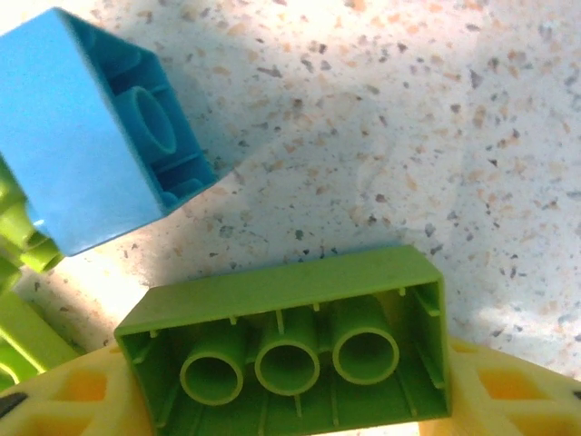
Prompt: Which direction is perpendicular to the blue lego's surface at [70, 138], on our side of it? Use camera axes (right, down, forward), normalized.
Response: x=-0.02, y=0.24, z=-0.97

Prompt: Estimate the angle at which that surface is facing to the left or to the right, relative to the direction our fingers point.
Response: 0 degrees

